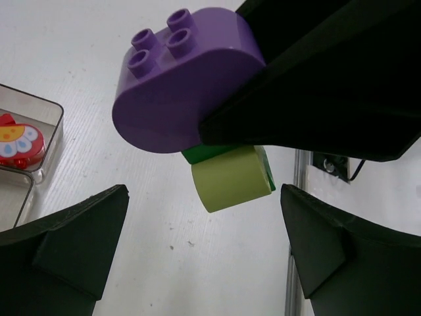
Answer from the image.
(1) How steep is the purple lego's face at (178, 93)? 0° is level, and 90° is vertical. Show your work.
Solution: Normal (right, down, forward): [0.06, 0.73, -0.68]
Up: [0.47, -0.29, -0.83]
Result: 67 degrees
